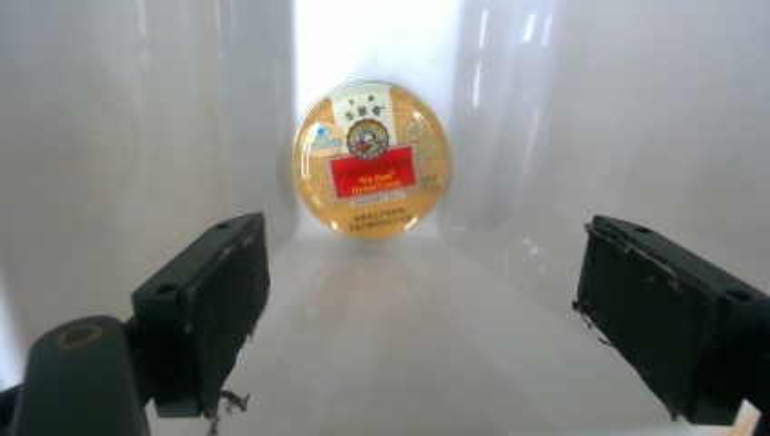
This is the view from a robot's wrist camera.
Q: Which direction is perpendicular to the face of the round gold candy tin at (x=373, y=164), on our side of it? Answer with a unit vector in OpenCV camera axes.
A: [0.08, 0.33, -0.94]
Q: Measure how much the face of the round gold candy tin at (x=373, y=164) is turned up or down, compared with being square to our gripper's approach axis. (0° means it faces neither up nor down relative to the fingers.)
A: down by 2°
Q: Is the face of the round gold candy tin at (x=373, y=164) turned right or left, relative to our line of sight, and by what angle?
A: right by 3°
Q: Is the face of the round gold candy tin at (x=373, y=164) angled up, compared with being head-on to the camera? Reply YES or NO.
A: NO
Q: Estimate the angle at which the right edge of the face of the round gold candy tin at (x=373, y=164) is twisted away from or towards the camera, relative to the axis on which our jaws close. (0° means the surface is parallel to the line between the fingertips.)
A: away from the camera by 4°
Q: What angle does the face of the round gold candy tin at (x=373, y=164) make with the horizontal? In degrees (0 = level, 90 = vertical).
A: 1°
